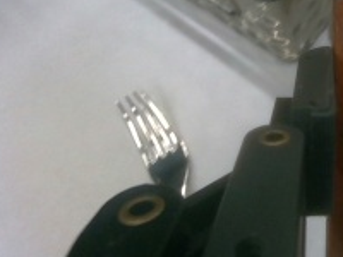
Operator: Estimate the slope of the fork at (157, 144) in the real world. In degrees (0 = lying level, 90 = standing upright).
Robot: 4°
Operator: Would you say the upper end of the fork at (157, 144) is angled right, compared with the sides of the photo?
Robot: no
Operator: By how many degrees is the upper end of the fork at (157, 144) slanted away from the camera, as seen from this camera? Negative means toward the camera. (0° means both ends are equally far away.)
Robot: 30
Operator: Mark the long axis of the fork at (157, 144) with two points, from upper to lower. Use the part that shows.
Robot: (130, 93) and (185, 195)
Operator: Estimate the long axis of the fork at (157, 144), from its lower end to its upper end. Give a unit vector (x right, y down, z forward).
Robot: [-0.43, -0.75, 0.50]
